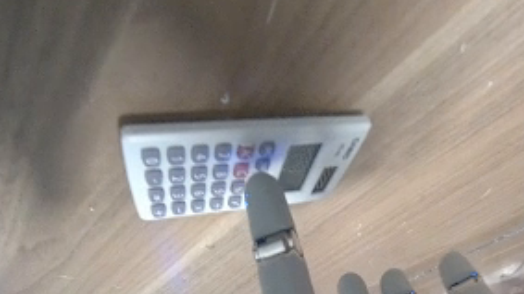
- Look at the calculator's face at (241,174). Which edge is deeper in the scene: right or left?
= Right
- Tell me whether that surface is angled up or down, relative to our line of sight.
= Down
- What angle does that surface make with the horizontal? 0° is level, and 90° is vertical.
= 3 deg
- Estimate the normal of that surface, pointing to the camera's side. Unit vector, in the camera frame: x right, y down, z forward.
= (0.22, 0.82, -0.52)
